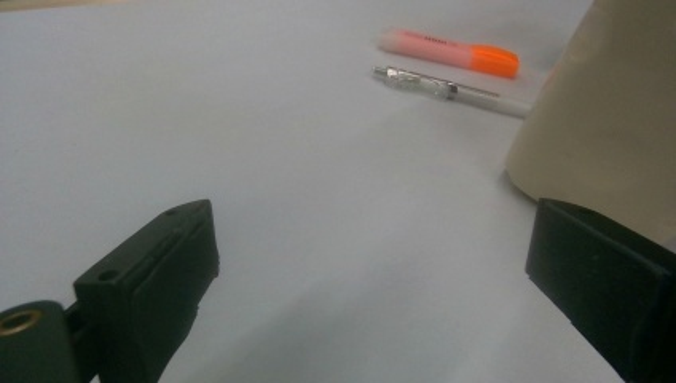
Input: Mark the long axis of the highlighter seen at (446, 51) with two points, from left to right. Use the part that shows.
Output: (379, 37) and (518, 66)
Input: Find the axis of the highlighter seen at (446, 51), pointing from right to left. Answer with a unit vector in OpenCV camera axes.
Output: (-0.97, -0.24, 0.08)
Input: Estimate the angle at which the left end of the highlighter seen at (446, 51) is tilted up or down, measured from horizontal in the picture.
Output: Up by 12°.
